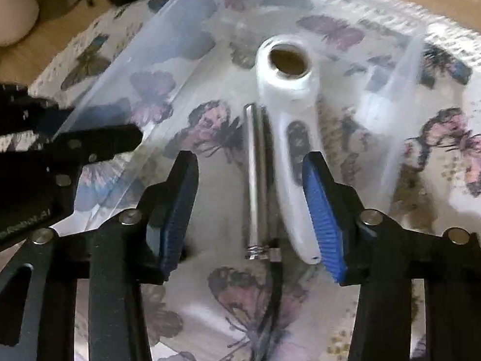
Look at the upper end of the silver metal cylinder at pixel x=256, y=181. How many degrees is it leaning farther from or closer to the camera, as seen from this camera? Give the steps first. Ends: upper x=254, y=103; lower x=257, y=259
Axis, lower to upper (right, down, forward): [0.00, -0.97, 0.22]
Result: 14 degrees farther
